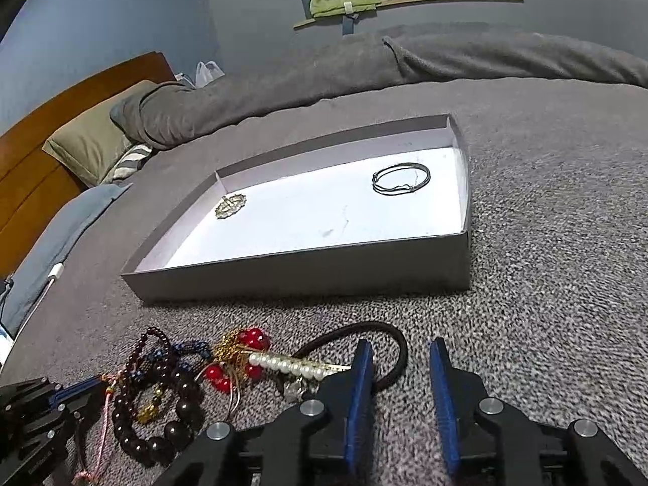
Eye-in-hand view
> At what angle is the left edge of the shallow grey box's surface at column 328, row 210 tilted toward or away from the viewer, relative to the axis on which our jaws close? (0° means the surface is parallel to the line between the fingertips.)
12 deg away
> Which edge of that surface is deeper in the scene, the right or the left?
left
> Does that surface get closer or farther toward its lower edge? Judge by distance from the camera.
closer
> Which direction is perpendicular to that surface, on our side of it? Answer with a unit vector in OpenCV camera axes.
(-0.36, -0.75, -0.56)
